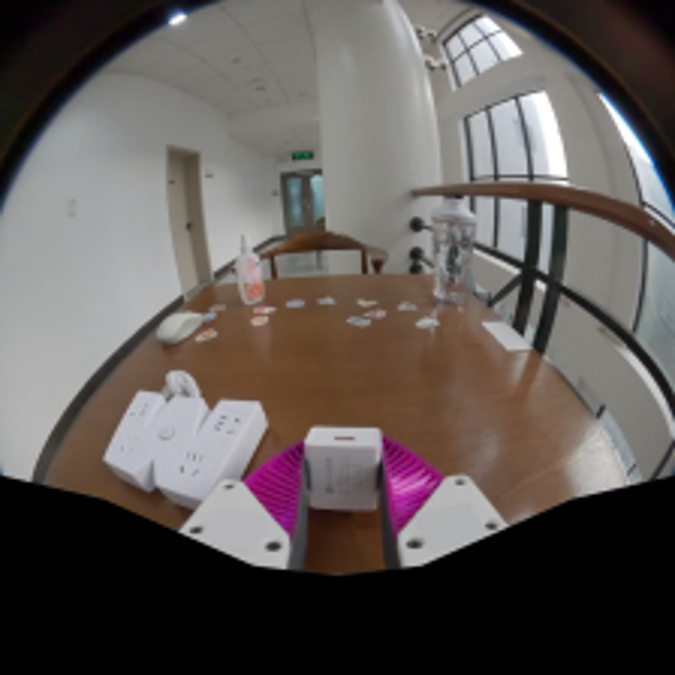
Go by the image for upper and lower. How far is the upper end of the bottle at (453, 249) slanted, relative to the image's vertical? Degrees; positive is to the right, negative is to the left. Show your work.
Ends: upper (452, 196); lower (451, 302)
Result: 1
